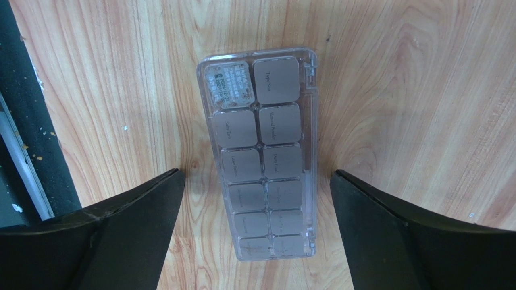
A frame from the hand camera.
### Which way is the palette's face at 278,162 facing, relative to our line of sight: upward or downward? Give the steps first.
Normal (right, down, forward): [0.01, 0.49, -0.87]
Result: down

